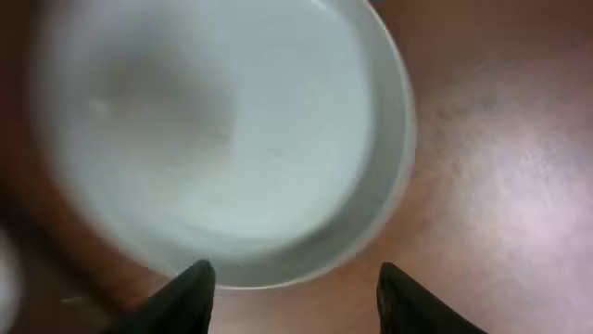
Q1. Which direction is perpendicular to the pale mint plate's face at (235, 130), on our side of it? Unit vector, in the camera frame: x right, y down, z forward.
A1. (-0.07, 0.33, -0.94)

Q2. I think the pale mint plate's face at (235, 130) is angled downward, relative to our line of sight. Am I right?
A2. yep

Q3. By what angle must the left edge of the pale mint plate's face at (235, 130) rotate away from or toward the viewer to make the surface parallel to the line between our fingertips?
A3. turn it toward the viewer by 4 deg

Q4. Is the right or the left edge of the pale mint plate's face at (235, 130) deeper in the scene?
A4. the left edge

